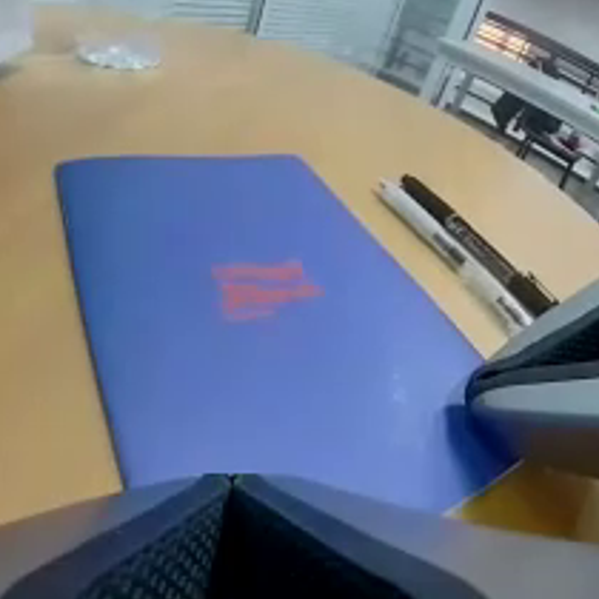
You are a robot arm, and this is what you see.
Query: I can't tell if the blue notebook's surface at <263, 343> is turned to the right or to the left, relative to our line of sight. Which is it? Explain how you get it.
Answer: Normal (right, down, forward): [0.32, -0.70, -0.64]
Result: Right.
